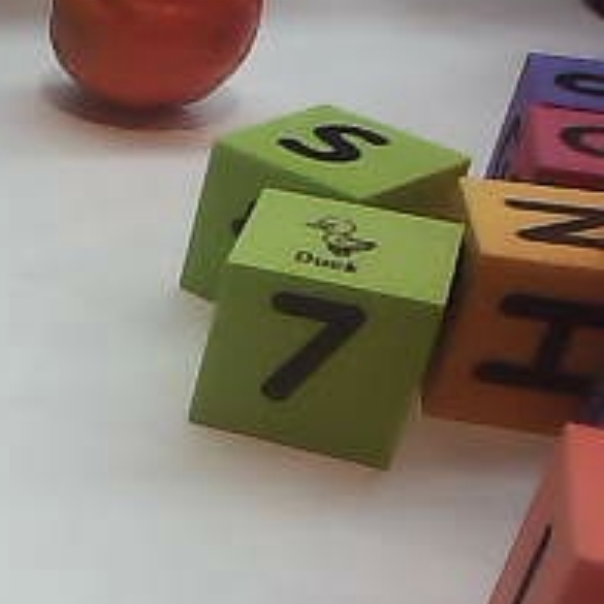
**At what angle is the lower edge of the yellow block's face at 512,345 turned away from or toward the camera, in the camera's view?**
30 degrees away from the camera

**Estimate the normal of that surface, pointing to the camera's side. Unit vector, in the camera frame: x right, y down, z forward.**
(-0.01, 0.47, -0.88)

